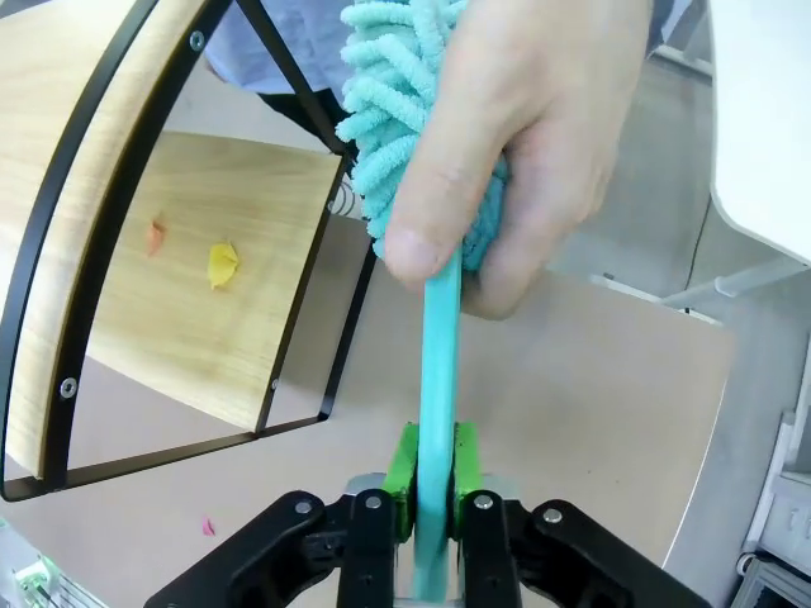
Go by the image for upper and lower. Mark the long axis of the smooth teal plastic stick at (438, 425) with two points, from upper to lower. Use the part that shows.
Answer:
(445, 249) and (426, 601)
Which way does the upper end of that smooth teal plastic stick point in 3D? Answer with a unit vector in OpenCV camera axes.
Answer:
x=0.05, y=-0.99, z=0.10
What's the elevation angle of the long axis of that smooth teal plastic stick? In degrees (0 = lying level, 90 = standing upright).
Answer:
3°.
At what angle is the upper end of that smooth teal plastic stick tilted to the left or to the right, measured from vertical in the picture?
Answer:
To the right by 3°.
